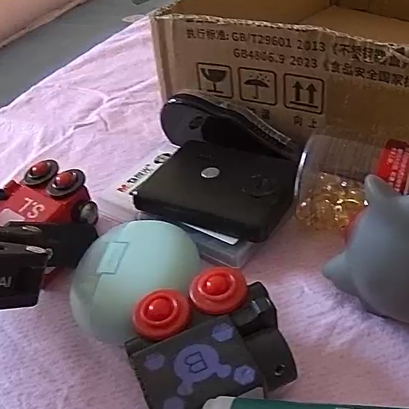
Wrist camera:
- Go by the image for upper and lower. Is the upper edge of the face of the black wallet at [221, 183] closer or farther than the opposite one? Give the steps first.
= Normal (right, down, forward): (-0.14, -0.76, -0.64)
Result: farther
